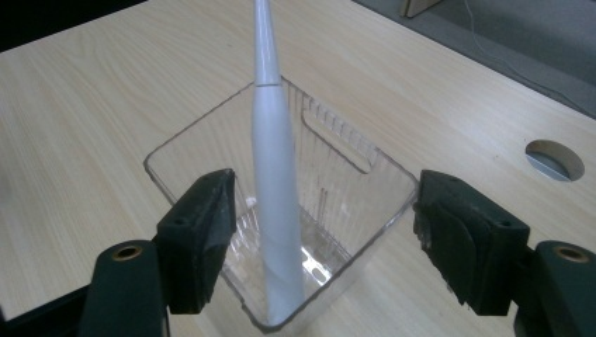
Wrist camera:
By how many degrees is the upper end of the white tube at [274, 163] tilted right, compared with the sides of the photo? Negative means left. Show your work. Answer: Ends: upper [262, 0]; lower [286, 323]
Result: -4
